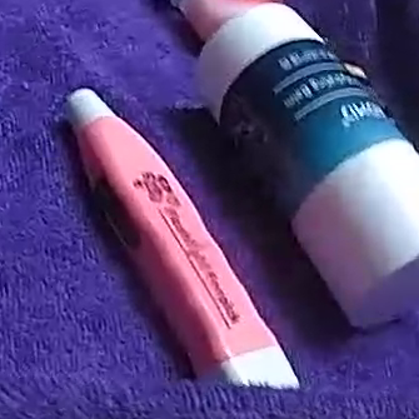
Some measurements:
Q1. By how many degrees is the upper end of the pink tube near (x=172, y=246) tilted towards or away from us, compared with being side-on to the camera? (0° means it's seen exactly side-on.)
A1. Away by 27°.

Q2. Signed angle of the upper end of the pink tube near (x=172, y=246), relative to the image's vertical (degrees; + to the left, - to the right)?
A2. 31

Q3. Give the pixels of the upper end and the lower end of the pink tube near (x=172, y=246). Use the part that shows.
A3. (x=71, y=93) and (x=262, y=406)

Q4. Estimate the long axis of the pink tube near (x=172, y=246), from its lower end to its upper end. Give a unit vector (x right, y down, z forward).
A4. [-0.50, -0.74, 0.45]

